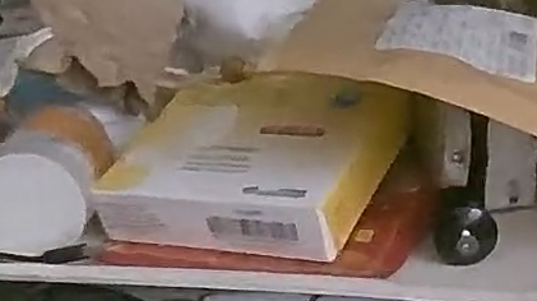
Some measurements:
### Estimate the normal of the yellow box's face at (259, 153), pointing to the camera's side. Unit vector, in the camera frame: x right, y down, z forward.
x=-0.21, y=-0.82, z=-0.53

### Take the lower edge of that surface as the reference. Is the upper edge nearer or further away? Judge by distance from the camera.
further away

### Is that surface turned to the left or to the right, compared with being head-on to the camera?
to the left

